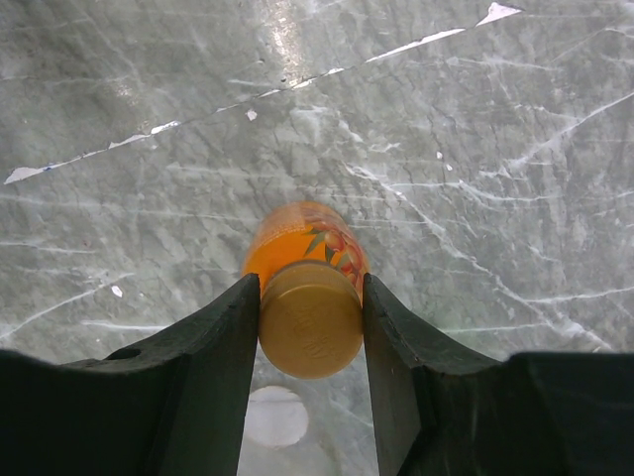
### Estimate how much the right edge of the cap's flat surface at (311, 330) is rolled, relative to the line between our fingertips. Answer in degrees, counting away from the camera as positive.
4

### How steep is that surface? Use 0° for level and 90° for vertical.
3 deg

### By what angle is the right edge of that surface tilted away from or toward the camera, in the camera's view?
2 deg away

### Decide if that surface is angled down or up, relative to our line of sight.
down

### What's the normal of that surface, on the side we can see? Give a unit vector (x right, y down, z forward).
[0.05, 0.28, -0.96]

